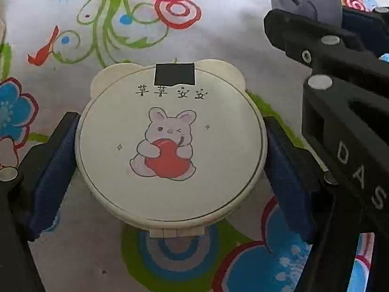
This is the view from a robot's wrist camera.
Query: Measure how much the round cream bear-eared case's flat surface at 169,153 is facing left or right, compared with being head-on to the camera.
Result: 0 deg
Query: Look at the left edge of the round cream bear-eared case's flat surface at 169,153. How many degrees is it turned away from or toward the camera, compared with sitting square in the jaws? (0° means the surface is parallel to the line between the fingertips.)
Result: 1 deg away
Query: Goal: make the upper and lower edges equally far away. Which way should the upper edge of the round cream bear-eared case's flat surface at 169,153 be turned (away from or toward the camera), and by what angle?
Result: Turn it 26 deg toward the camera
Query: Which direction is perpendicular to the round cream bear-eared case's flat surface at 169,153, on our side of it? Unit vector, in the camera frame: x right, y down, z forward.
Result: [0.07, -0.46, -0.88]
